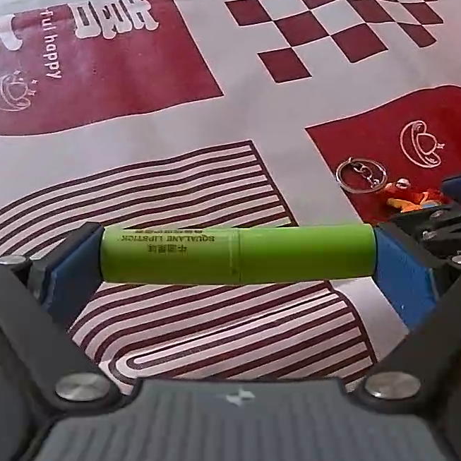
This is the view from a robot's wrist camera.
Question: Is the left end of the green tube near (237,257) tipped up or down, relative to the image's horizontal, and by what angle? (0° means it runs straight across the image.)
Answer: 1° down.

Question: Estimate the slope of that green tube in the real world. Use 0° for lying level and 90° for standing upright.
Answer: 6°.

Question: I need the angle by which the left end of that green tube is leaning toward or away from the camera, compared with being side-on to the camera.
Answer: 1° toward the camera.

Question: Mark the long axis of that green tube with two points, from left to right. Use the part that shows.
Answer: (100,255) and (375,252)

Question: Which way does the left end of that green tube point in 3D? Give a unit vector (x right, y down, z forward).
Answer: x=-1.00, y=0.01, z=0.00

